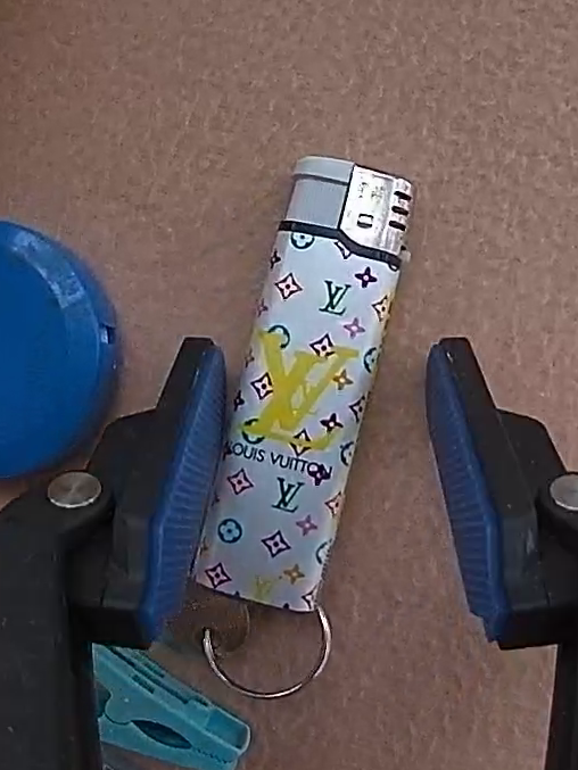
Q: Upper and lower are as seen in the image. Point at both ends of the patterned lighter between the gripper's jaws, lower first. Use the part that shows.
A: (x=236, y=646) and (x=361, y=164)
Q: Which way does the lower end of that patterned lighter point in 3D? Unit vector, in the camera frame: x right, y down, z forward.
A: (-0.25, 0.96, 0.09)
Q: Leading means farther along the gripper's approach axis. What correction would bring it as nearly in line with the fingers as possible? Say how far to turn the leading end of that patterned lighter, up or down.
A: turn it 63° down
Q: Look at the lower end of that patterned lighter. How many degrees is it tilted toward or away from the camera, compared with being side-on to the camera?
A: 8° away
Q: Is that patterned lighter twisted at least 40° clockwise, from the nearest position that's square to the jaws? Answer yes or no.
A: no
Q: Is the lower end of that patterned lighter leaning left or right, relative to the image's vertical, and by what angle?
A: 14° left
